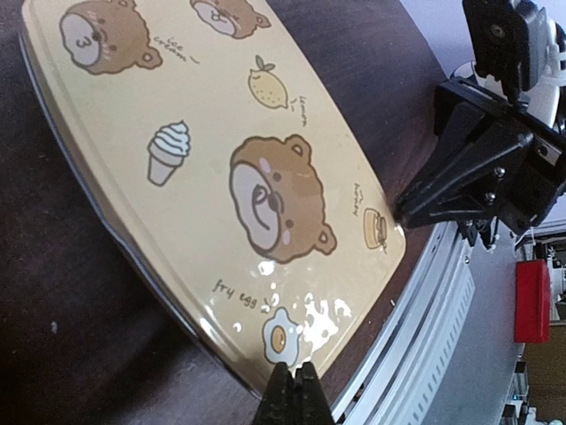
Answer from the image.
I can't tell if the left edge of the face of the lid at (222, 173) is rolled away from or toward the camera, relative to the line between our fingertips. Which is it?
Toward the camera.
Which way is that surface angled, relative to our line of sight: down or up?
Up.
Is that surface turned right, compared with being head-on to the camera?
Yep.
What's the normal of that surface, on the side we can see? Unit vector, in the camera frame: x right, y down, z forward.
x=0.59, y=-0.17, z=-0.79
